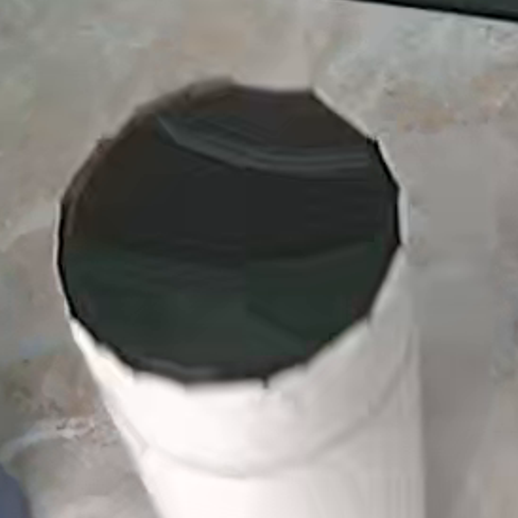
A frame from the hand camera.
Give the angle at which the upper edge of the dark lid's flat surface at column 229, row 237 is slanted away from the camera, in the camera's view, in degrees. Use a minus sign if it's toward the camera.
28
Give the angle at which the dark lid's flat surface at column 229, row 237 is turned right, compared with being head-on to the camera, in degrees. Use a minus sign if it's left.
-8
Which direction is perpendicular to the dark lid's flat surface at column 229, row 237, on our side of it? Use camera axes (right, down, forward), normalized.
x=-0.10, y=-0.46, z=-0.88
